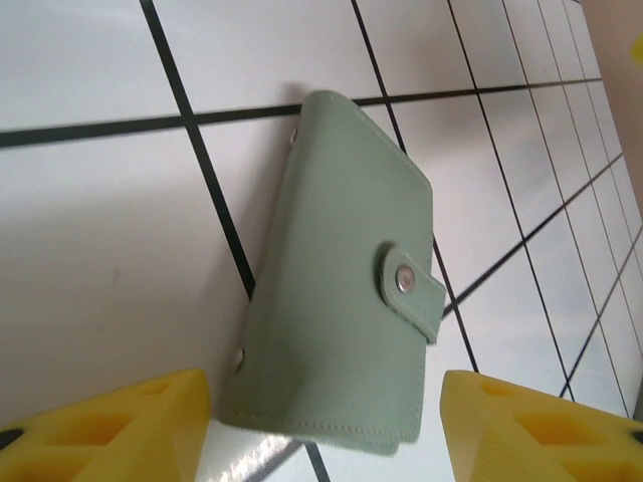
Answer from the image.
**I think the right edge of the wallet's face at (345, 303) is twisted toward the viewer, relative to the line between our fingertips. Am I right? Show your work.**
Normal (right, down, forward): (0.66, -0.16, -0.73)
Line between the fingertips: (1.00, 0.00, 0.00)
Result: No.

